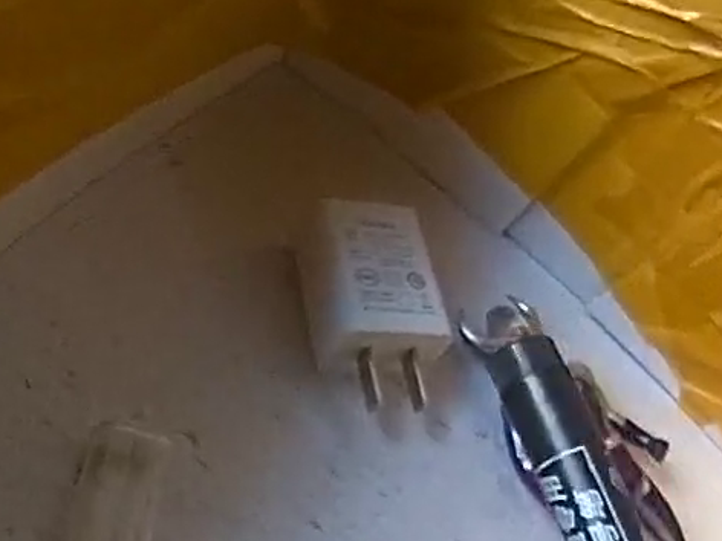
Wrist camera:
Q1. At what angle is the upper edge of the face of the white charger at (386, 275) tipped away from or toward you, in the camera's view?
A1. Away from me by 38 deg.

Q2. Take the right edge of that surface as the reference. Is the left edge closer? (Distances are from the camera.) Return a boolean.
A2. True

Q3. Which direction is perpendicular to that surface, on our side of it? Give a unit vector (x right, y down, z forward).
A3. x=0.35, y=-0.58, z=-0.73

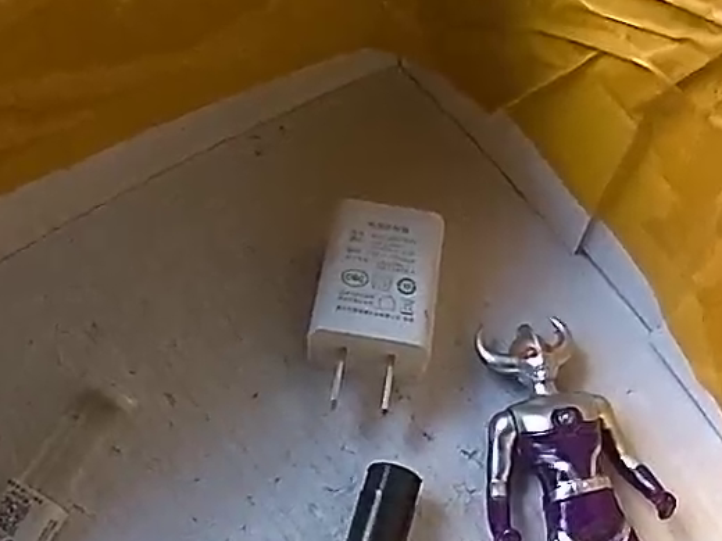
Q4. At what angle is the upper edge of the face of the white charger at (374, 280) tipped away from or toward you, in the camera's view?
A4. Away from me by 32 deg.

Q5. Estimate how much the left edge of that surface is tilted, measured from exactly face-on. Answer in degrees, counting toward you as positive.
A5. 5

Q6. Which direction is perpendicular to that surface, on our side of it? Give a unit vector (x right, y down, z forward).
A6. x=0.06, y=-0.54, z=-0.84

